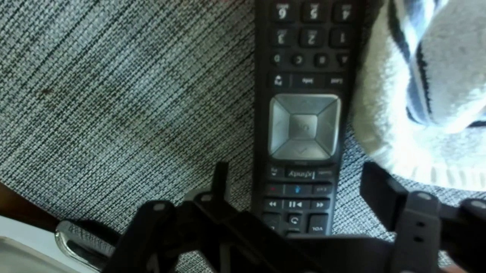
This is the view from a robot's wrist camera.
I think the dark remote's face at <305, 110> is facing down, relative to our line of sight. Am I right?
yep

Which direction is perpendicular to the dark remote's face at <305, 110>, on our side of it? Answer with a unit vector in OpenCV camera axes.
x=-0.04, y=0.35, z=-0.93

